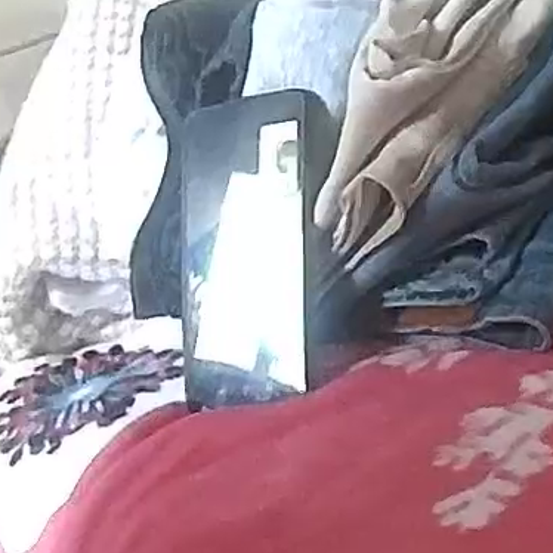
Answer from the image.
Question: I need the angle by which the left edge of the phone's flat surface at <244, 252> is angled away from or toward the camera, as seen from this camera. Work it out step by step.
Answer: Normal (right, down, forward): x=-0.52, y=-0.07, z=-0.85
Result: 33 degrees away.

